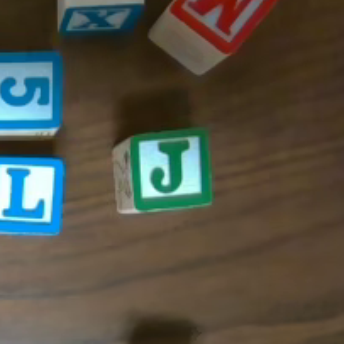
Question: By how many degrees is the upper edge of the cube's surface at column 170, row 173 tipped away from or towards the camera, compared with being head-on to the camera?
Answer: away by 5°

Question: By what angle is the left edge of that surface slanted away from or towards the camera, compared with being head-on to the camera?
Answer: towards by 16°

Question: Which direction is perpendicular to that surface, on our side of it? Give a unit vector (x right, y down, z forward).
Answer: [0.28, -0.08, -0.96]

